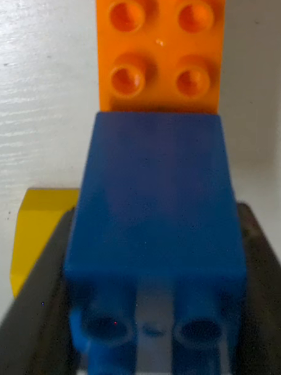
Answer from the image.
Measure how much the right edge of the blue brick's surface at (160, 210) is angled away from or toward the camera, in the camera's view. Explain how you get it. Normal (right, down, forward): (0.00, -0.68, -0.73)
Result: 2° away from the camera
